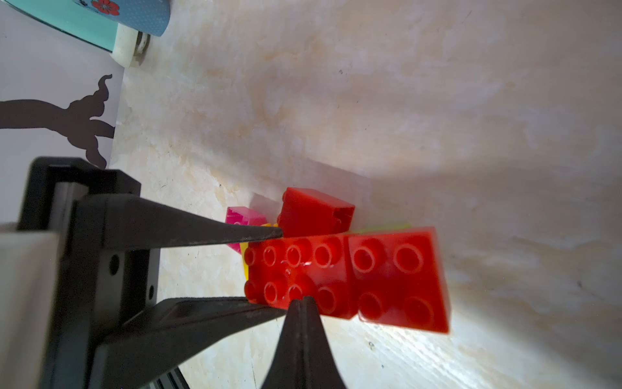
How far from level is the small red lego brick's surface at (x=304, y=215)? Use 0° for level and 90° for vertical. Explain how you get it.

Normal (right, down, forward): x=-0.54, y=-0.03, z=-0.84
Up: x=-0.55, y=-0.03, z=-0.83
Result: 1°.

